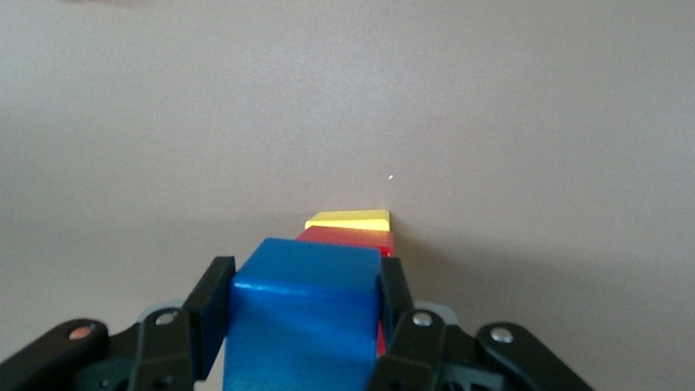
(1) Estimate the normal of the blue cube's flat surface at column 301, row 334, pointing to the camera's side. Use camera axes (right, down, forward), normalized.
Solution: (-0.06, 0.26, -0.96)
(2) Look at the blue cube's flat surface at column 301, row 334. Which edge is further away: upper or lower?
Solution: the lower edge
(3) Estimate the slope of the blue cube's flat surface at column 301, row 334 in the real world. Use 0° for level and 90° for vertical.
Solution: 11°
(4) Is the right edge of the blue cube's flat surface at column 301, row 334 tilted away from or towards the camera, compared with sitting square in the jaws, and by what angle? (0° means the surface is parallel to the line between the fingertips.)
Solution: towards the camera by 5°
